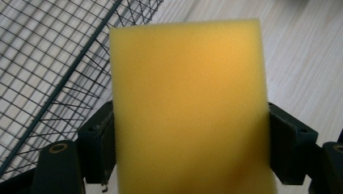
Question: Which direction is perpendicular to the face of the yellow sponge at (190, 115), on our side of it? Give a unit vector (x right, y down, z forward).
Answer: (0.01, -0.01, -1.00)

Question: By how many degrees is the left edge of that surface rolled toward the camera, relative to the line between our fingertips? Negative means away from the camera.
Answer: 1

